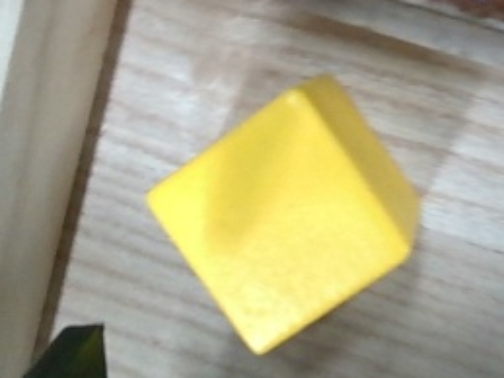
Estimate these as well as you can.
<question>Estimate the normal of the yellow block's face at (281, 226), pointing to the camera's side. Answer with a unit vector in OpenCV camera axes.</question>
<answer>[-0.26, 0.29, -0.92]</answer>
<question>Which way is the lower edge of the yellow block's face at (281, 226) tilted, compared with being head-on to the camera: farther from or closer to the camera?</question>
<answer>farther</answer>
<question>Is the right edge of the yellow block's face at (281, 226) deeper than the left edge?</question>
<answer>nope</answer>
